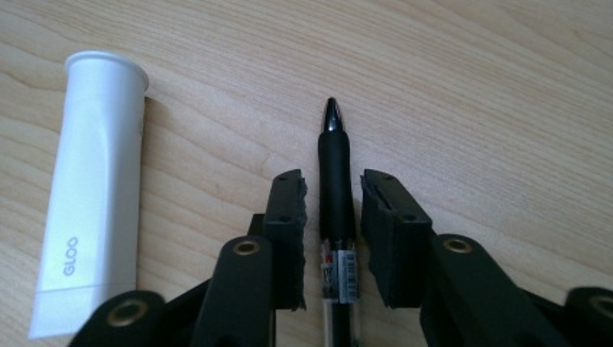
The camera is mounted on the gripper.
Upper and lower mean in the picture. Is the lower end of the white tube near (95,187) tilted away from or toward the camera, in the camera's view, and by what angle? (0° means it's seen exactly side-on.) 19 degrees toward the camera
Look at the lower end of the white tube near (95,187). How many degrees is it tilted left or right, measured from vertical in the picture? 7 degrees left
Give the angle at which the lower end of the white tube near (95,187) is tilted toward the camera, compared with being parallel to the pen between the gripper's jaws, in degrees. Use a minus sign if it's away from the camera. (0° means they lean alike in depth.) 1
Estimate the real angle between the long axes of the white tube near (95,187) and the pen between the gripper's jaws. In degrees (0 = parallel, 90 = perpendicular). 5 degrees
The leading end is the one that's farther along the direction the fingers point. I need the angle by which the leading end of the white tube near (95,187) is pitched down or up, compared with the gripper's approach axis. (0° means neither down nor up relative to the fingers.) 53 degrees up
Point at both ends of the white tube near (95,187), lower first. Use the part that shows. (76,332) and (112,54)
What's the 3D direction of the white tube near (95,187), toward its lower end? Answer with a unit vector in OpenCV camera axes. (0.09, 0.94, -0.32)
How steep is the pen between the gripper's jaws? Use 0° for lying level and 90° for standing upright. 0 degrees
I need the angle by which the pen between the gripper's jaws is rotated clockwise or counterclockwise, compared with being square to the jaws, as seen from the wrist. 1 degree counterclockwise
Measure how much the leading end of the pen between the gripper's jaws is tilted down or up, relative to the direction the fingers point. 52 degrees up
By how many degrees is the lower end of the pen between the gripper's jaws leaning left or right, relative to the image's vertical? 3 degrees right
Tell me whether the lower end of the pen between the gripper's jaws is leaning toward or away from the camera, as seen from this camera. toward the camera
